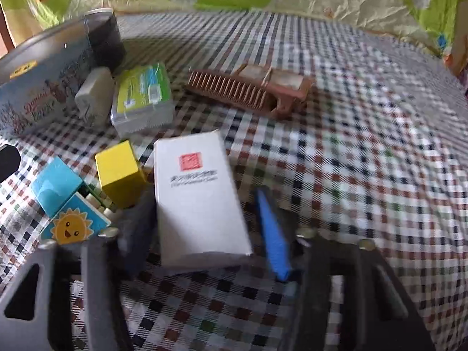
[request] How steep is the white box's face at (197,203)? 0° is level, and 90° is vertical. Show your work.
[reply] Normal (right, down, forward): x=0.06, y=-0.53, z=-0.85
Up: x=0.02, y=-0.54, z=-0.84
Result: 2 degrees
